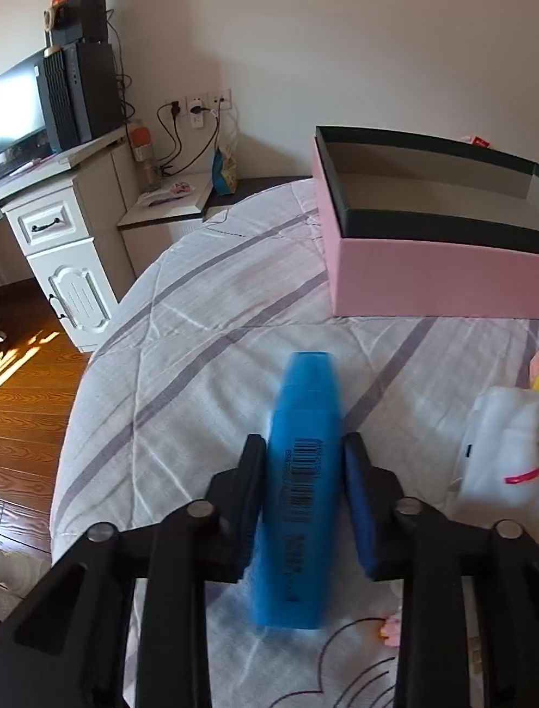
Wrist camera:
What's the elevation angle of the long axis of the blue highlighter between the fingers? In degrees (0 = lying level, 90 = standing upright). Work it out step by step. Ends: lower x=286, y=628; upper x=313, y=351
Axis, upper to lower (right, down, forward): (-0.14, 0.84, -0.52)
Up: (-0.08, -0.67, -0.74)
Result: 10°
